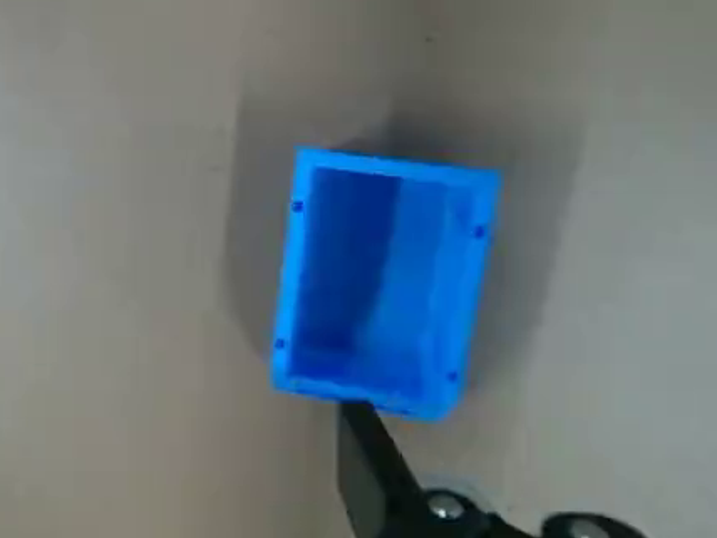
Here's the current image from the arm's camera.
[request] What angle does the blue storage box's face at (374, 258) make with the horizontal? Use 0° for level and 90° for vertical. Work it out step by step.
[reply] Normal (right, down, forward): (-0.01, 0.28, -0.96)
Up: (-0.02, 0.28, -0.96)
Result: 1 degree
